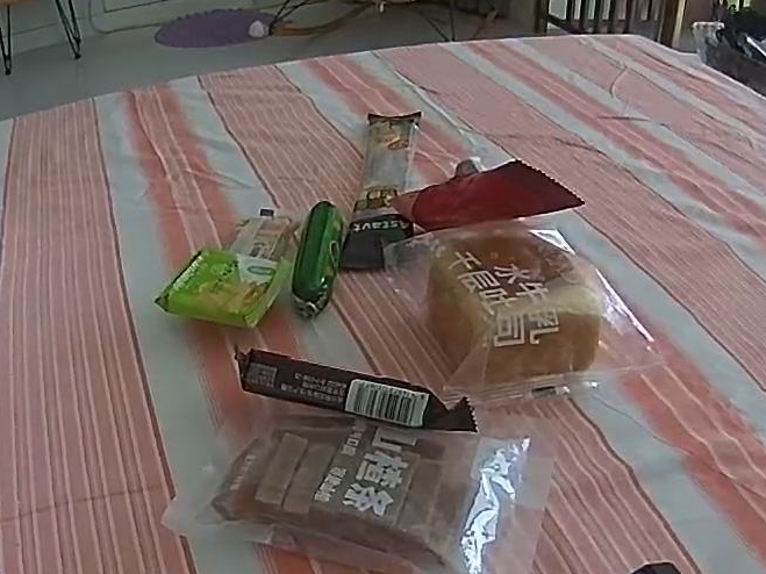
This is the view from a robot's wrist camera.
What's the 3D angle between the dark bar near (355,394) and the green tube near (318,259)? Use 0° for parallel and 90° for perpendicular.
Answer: 76 deg
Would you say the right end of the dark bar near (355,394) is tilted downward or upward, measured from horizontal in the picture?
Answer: Down
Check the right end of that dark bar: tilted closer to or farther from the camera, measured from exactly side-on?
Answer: Closer
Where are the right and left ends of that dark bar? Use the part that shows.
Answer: (477,422) and (234,366)
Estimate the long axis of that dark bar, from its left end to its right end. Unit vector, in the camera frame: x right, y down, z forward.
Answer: x=0.95, y=0.17, z=-0.26
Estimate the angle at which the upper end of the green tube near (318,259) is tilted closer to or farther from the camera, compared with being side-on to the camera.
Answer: Farther by 52 deg
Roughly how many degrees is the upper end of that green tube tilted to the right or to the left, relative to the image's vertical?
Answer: Right by 12 deg
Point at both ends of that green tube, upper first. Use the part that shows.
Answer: (331,201) and (306,318)
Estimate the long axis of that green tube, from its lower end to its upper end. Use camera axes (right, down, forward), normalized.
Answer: x=0.07, y=-0.64, z=0.76
